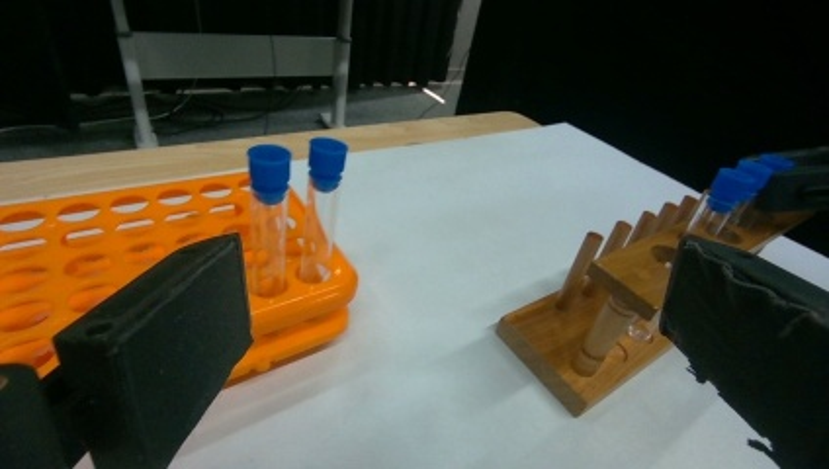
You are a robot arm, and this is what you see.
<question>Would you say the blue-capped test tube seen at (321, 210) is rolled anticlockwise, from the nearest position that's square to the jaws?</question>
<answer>No</answer>
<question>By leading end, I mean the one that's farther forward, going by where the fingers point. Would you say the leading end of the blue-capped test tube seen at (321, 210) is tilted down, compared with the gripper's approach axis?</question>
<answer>Yes</answer>
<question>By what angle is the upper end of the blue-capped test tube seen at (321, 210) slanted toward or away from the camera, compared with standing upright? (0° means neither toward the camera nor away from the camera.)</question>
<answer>1 degree away from the camera</answer>
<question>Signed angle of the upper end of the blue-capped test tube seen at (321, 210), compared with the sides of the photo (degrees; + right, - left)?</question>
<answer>6</answer>
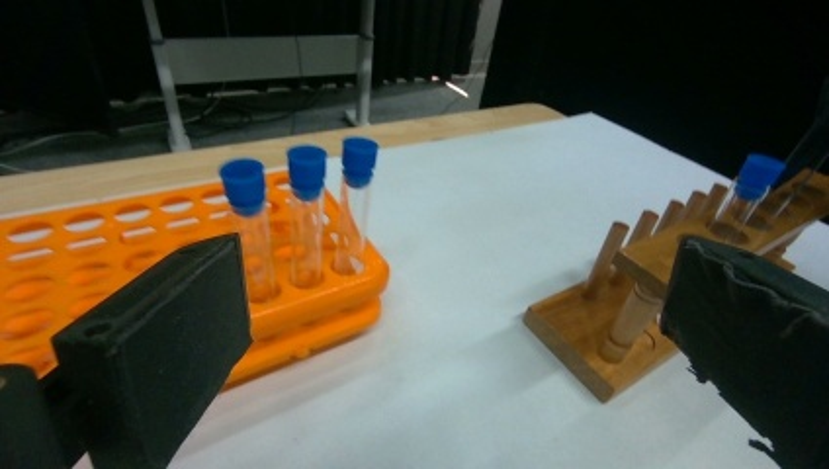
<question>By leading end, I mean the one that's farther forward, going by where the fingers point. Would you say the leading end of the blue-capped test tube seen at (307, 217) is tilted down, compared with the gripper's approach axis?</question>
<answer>Yes</answer>
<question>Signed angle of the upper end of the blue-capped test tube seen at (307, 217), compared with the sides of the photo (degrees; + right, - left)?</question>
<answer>-1</answer>
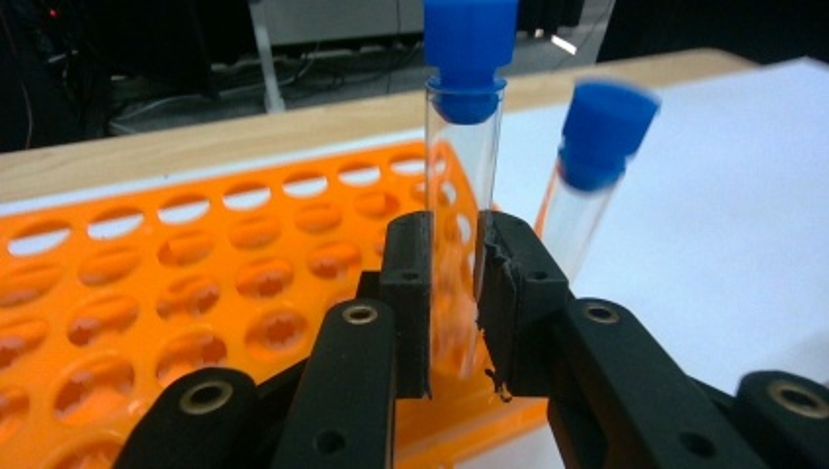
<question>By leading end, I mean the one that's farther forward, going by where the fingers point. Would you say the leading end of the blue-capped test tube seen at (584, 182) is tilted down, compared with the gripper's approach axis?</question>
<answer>Yes</answer>
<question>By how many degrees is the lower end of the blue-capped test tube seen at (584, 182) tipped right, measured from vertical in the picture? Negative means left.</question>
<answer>-21</answer>
